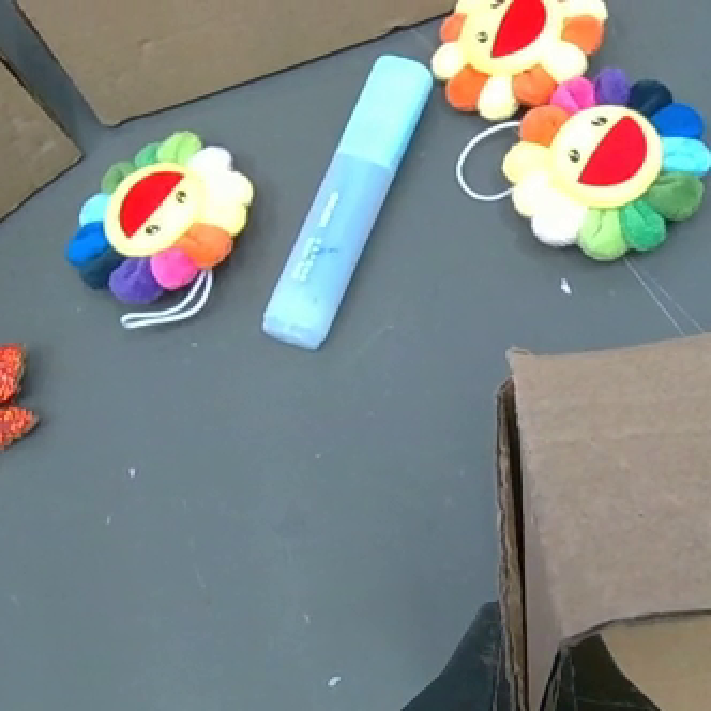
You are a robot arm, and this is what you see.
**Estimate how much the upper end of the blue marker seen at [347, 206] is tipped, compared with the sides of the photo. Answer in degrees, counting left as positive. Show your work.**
Ends: upper [409, 57]; lower [290, 345]
Result: -22

